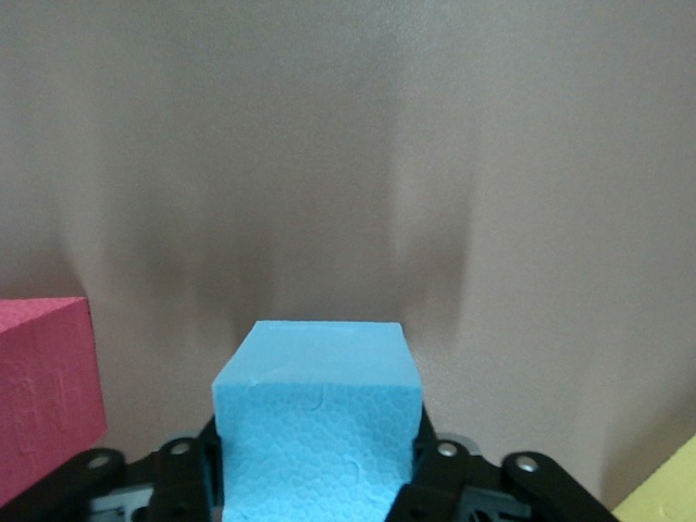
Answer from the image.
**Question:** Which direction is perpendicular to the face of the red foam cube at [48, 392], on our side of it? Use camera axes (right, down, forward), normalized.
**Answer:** x=1.00, y=-0.01, z=-0.06

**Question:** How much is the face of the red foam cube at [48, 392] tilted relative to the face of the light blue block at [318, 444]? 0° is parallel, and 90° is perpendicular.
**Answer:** 88°

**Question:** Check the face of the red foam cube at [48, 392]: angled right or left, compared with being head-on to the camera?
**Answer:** right

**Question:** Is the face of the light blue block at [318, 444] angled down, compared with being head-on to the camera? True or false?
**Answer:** true

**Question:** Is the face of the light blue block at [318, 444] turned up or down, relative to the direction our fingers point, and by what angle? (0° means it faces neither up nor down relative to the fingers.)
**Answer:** 6° down

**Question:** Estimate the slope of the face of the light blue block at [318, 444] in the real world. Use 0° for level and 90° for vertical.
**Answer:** 1°

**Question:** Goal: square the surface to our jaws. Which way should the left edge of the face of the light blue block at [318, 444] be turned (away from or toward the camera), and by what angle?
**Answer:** turn it 1° toward the camera

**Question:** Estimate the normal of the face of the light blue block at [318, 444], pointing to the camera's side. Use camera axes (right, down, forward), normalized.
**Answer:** x=-0.02, y=0.18, z=-0.98

